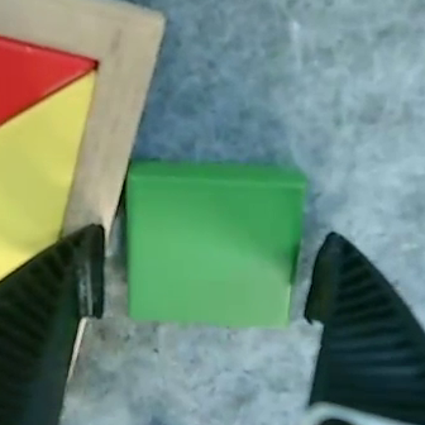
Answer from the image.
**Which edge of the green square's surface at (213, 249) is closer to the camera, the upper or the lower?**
upper

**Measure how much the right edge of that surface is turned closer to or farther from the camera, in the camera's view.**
farther by 5 degrees

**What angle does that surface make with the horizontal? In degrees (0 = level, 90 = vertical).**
2 degrees

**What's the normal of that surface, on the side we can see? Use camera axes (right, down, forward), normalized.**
(0.07, 0.49, -0.87)

